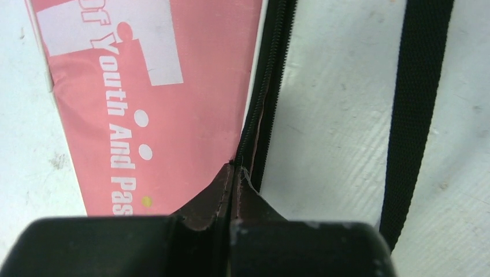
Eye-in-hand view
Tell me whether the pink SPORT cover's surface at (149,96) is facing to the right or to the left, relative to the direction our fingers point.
To the left.

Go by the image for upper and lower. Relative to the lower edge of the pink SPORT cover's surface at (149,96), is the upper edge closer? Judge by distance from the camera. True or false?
True.

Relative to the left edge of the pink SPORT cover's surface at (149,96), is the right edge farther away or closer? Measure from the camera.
Closer.

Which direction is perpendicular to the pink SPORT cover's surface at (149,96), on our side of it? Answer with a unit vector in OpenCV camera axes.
(-0.25, 0.28, -0.93)

